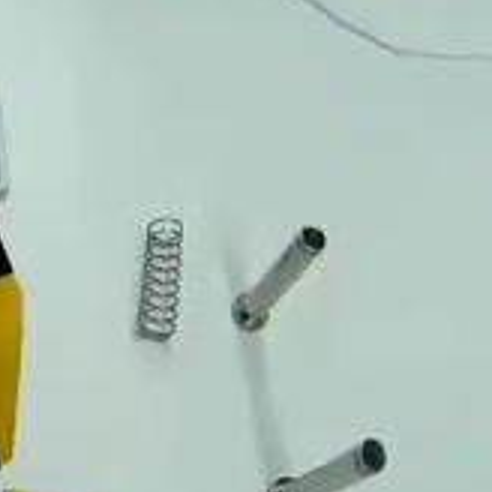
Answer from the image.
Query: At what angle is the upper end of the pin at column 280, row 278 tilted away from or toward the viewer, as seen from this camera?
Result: Toward by 49 degrees.
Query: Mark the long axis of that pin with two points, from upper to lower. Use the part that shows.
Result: column 320, row 230 and column 237, row 325
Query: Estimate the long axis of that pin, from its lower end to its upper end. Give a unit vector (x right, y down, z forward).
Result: [0.40, -0.53, -0.74]
